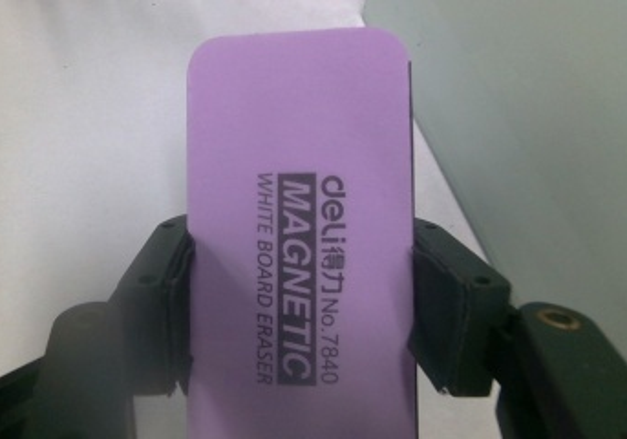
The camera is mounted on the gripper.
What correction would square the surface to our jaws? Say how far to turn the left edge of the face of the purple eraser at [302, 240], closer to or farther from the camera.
Turn it 7° closer to the camera.
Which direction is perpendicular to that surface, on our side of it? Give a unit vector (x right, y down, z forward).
x=0.01, y=-0.03, z=-1.00
